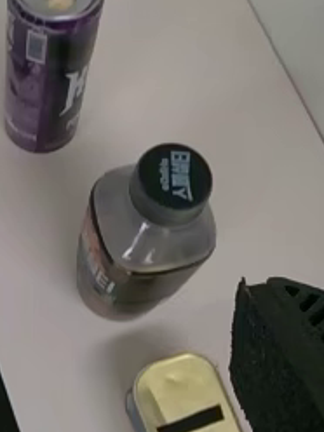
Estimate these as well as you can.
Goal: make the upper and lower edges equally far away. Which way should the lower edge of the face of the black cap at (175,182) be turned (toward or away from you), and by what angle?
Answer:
turn it away from me by 28 degrees
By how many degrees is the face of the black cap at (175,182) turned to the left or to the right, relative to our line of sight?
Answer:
right by 15 degrees
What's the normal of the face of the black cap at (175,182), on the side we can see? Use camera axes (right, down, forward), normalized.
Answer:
(0.22, -0.41, -0.89)
